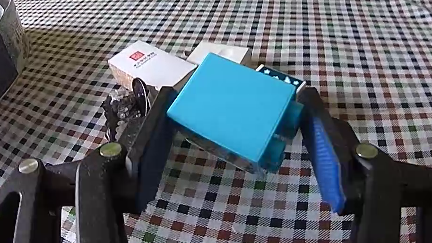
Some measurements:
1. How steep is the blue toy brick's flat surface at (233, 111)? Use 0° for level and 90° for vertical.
20°
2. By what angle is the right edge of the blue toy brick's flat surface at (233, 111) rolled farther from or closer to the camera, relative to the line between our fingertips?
closer to the camera by 5°
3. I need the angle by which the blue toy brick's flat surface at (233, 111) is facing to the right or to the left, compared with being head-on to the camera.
to the left by 6°
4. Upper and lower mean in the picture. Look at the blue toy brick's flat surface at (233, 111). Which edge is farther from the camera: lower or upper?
the upper edge
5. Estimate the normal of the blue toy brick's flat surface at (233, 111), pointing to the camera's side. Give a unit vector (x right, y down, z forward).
[-0.15, -0.35, -0.93]
